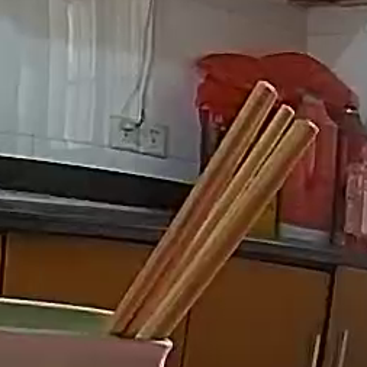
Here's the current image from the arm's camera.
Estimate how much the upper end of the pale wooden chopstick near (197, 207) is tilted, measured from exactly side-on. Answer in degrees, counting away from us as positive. -5
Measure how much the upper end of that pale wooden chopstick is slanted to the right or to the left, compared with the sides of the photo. Right by 32°
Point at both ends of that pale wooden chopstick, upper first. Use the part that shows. (271, 84) and (118, 329)
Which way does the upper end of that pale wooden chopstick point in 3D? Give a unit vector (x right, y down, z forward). x=0.55, y=-0.83, z=-0.06
